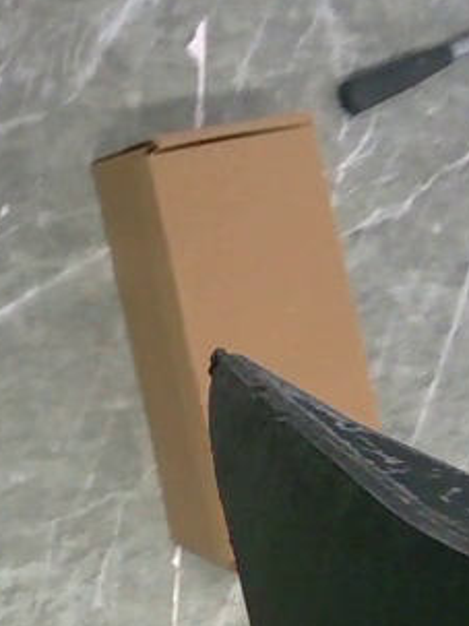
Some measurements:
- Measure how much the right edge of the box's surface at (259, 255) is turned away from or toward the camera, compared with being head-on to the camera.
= 39° away
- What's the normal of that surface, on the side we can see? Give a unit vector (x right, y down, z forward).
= x=0.61, y=-0.02, z=-0.79
